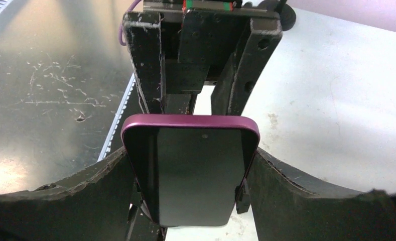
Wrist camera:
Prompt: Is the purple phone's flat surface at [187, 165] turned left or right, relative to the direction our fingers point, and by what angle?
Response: 0 deg

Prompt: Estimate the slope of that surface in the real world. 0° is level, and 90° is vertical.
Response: 69 deg

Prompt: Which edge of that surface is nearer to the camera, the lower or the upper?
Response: upper

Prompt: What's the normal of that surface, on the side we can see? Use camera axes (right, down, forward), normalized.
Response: x=0.02, y=0.67, z=-0.74

